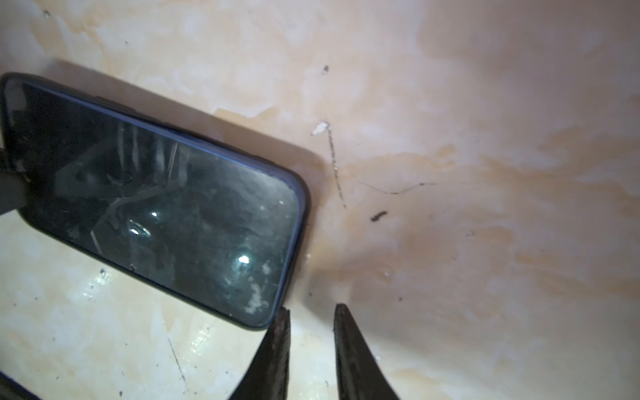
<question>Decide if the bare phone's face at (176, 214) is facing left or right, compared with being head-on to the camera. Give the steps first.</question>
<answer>Normal (right, down, forward): [-0.16, 0.26, -0.95]
Result: Left.</answer>
